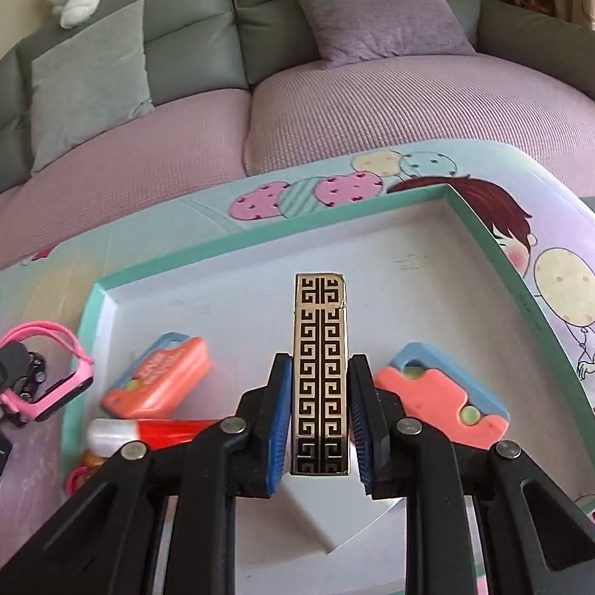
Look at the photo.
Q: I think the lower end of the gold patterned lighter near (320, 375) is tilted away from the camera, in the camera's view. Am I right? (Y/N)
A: N
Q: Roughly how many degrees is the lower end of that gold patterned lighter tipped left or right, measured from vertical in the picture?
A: 0 deg
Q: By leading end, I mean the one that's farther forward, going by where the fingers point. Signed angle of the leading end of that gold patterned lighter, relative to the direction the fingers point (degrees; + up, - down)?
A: 38
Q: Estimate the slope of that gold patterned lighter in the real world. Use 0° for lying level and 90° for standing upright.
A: 3 deg
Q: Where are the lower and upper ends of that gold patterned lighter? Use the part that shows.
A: (319, 476) and (320, 273)
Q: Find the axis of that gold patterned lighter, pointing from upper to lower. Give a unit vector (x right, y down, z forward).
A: [-0.04, 0.83, -0.55]
